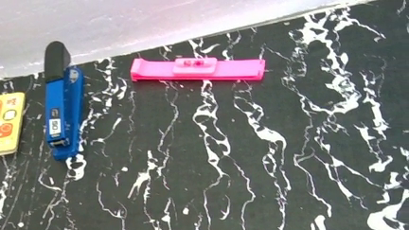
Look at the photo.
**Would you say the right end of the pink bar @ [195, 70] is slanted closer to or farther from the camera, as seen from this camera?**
closer

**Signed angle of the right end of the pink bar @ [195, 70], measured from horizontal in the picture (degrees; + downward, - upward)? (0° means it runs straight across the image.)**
-1

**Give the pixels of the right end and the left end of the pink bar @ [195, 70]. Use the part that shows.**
[264, 69] and [131, 71]

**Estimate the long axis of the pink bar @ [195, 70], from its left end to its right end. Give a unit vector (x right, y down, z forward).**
[0.99, 0.06, -0.14]

